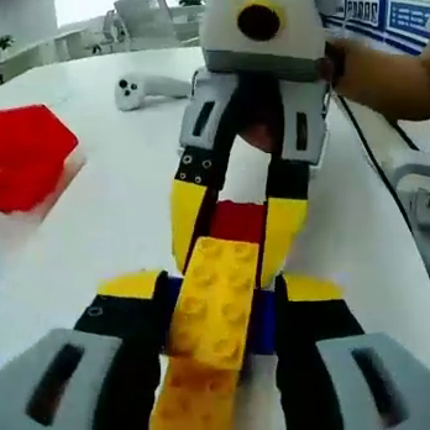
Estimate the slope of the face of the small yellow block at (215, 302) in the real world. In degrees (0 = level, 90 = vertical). 2°.
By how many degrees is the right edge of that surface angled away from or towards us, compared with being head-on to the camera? 2° towards us.
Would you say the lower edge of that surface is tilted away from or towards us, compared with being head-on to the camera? Towards us.
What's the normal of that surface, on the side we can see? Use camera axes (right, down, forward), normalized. [-0.03, -0.64, -0.76]
